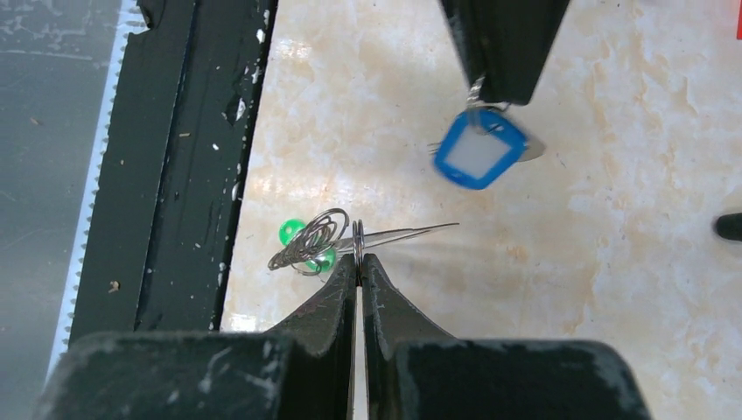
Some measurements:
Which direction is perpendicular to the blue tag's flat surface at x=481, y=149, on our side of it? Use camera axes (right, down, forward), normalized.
(-0.30, 0.78, -0.55)
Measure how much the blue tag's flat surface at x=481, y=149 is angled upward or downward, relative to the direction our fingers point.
down by 6°
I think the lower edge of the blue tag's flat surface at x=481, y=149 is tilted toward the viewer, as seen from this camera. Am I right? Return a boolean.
false
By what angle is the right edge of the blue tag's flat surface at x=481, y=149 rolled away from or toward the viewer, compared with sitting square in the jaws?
toward by 17°
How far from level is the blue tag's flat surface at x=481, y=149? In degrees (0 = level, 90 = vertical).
59°
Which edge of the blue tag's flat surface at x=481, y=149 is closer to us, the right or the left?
right
